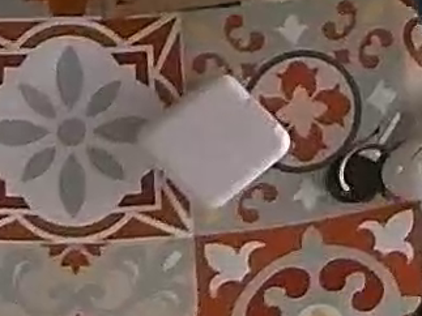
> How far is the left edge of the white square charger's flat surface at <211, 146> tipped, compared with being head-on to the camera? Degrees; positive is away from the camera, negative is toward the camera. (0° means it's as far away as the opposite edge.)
-5
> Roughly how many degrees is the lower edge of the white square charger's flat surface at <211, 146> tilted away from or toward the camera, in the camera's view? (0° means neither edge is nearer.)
3° away from the camera
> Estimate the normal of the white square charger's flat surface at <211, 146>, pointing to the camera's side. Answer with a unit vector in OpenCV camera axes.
[0.09, 0.06, -0.99]
